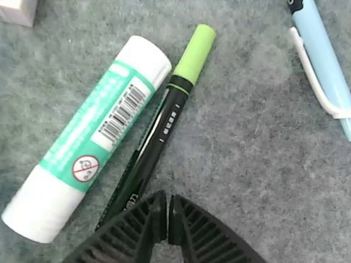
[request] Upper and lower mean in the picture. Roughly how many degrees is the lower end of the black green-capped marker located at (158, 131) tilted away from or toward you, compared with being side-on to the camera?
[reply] Toward by 6°.
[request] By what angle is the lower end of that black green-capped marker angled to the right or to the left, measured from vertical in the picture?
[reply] Left by 26°.
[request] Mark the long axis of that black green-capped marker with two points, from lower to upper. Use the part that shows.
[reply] (107, 235) and (210, 27)
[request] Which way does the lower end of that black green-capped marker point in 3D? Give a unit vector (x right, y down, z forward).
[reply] [-0.44, 0.89, -0.12]
